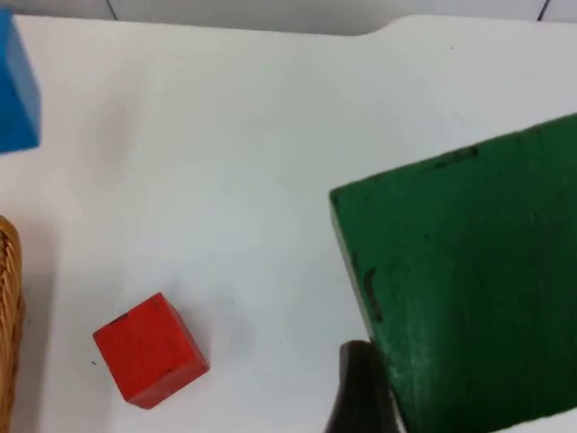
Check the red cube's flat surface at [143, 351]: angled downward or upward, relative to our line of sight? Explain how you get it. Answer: Normal (right, down, forward): (-0.05, -0.41, -0.91)
Result: Upward
